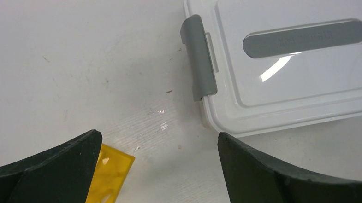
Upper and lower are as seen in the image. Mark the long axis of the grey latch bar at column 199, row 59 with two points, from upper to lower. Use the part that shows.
column 190, row 16 and column 208, row 99
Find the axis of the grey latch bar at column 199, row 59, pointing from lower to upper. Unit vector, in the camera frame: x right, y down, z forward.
x=-0.18, y=-0.96, z=0.20
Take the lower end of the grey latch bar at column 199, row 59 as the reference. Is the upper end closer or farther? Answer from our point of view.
Farther
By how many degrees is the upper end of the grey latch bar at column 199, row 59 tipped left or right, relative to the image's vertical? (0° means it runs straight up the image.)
Left by 12°
